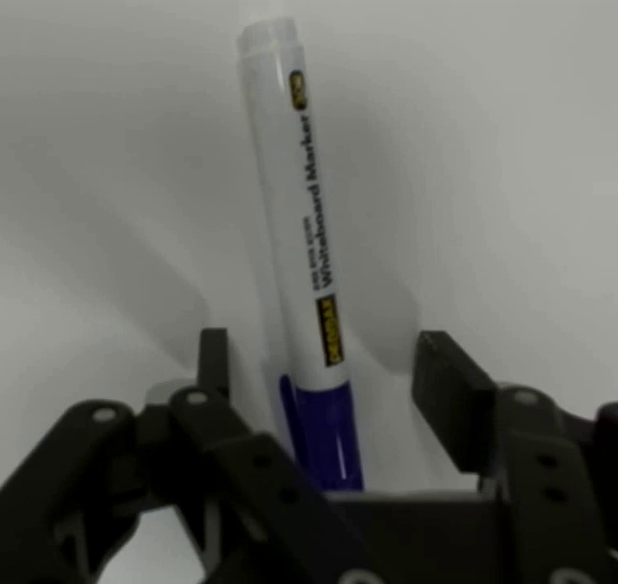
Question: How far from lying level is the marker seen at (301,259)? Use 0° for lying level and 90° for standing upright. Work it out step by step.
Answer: Ends: upper (266,19); lower (335,491)
Axis, lower to upper (right, down, forward): x=-0.14, y=-0.97, z=-0.20
Up: x=0.13, y=0.25, z=-0.96
Result: 4 degrees

